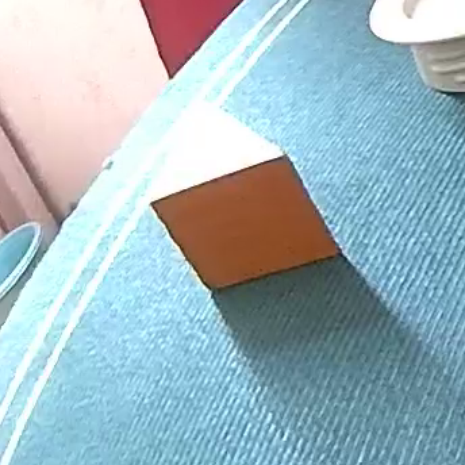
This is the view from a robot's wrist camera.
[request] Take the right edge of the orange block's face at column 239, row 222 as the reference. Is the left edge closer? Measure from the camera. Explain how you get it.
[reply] Normal (right, down, forward): x=-0.27, y=0.67, z=-0.69
Result: no
